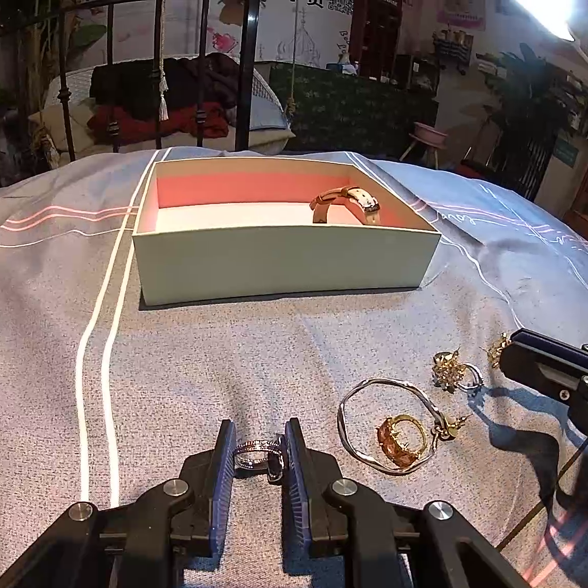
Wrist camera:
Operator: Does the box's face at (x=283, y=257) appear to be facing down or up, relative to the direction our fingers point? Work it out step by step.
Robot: Normal (right, down, forward): x=0.28, y=0.61, z=-0.74
Fingers: x=-0.11, y=-0.10, z=0.99
Result: Down.
